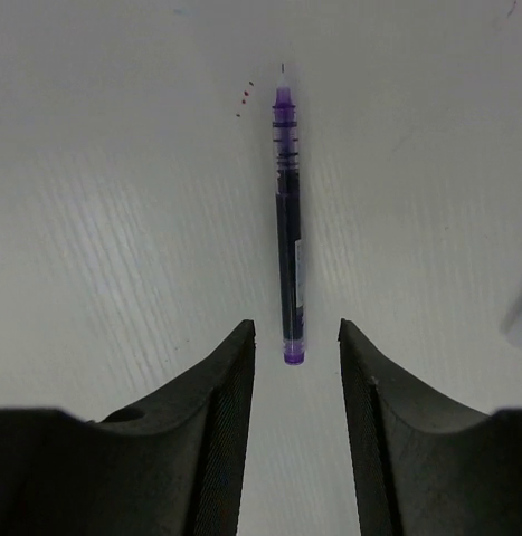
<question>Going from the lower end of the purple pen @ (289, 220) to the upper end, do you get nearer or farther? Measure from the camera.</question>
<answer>Nearer</answer>
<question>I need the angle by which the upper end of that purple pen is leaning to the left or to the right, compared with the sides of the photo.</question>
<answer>Left by 2°</answer>
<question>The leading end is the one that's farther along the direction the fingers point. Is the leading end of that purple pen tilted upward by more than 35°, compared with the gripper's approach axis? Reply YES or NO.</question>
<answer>YES</answer>
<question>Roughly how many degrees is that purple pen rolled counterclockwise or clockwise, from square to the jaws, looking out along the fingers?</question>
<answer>CCW by 1°</answer>
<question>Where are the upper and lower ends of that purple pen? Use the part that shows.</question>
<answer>(283, 65) and (293, 364)</answer>
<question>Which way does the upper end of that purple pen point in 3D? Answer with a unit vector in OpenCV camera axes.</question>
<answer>[-0.05, -0.95, -0.32]</answer>
